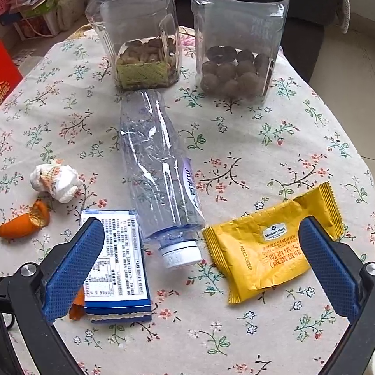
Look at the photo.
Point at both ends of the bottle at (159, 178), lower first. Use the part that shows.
(187, 265) and (137, 90)
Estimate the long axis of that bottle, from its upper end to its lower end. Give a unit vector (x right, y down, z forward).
(0.30, 0.88, -0.38)
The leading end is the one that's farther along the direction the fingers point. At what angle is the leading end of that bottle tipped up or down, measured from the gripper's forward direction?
up by 45 deg
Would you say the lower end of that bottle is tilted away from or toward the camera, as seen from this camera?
toward
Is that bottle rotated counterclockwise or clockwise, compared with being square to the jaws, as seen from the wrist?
counterclockwise
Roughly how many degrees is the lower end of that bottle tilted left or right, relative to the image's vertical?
right by 16 deg
